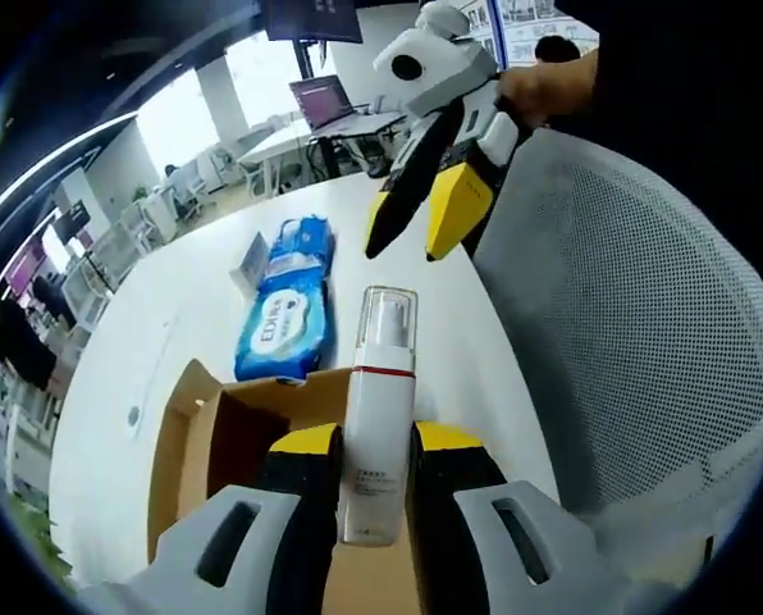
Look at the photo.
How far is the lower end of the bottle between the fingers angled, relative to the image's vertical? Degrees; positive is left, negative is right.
6
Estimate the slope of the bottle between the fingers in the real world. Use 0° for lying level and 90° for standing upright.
14 degrees.
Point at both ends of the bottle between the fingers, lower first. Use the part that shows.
(366, 546) and (392, 288)
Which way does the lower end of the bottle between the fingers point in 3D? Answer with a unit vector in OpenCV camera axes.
x=-0.09, y=0.89, z=-0.45
